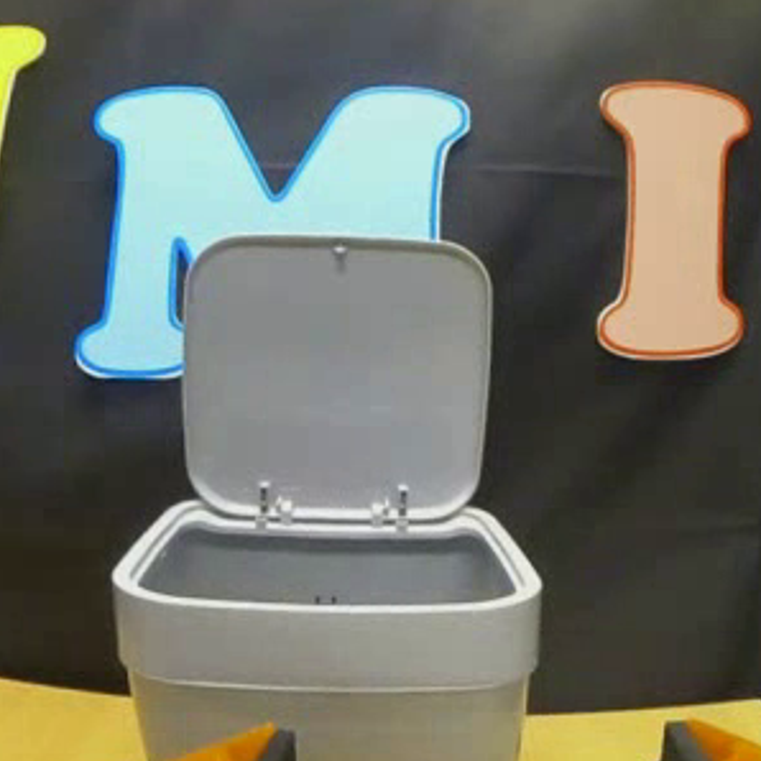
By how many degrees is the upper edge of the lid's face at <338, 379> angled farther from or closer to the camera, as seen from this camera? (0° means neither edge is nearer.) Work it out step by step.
Normal (right, down, forward): (0.02, 0.20, -0.98)
Result: 11 degrees closer
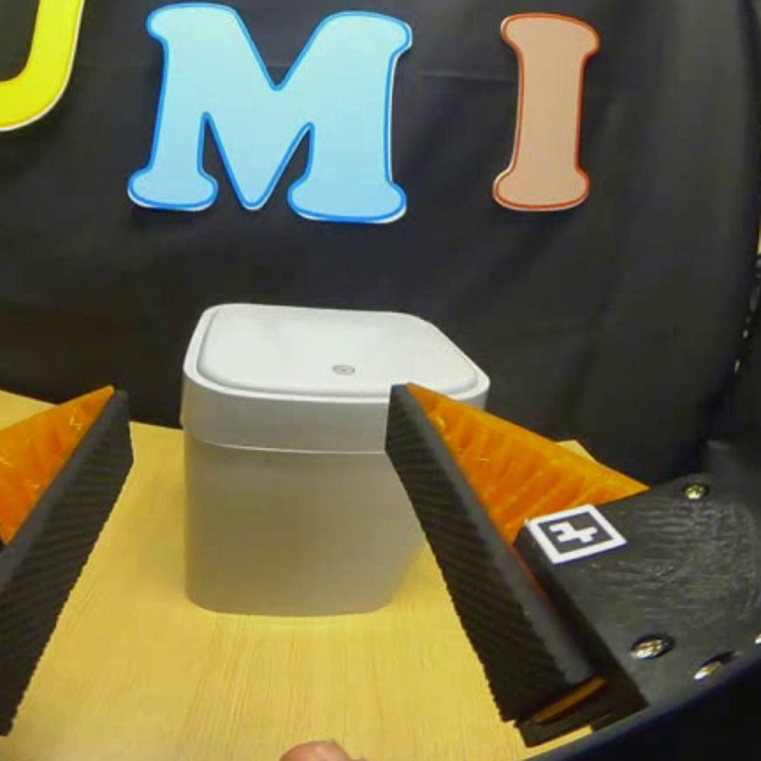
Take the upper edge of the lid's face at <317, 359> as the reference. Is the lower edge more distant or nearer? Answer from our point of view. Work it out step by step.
Normal (right, down, forward): (0.13, -0.91, -0.40)
Result: Nearer
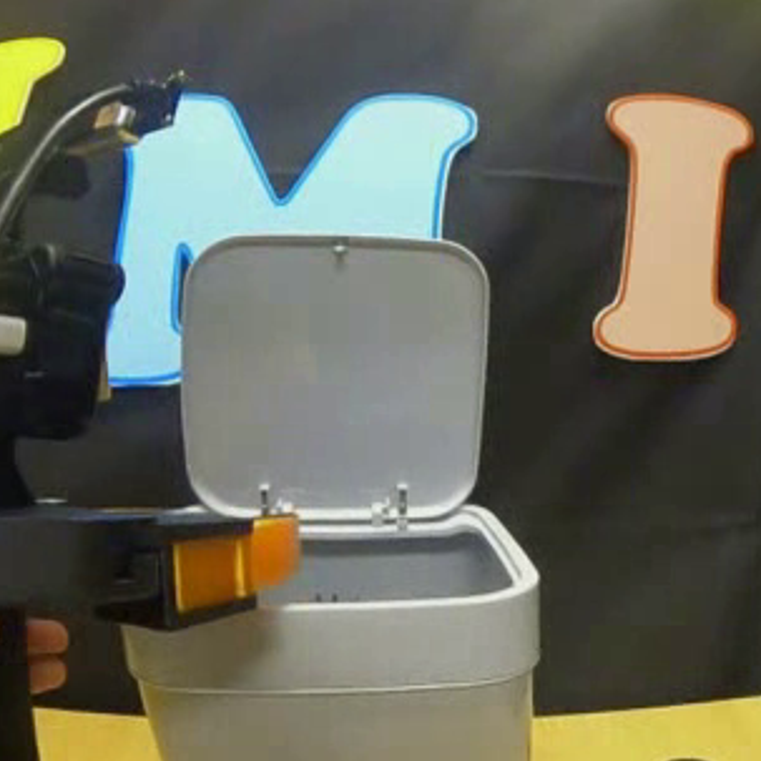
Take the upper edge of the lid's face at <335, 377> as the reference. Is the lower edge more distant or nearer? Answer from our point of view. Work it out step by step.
Normal (right, down, forward): (0.02, 0.16, -0.99)
Result: More distant
